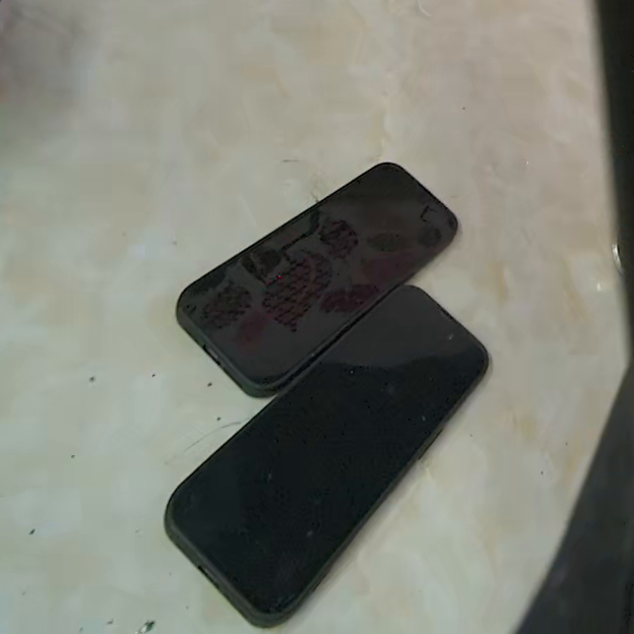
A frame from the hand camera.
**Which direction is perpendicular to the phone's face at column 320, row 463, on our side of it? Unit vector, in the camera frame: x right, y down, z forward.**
x=0.17, y=-0.51, z=-0.84

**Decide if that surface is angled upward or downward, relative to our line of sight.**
up

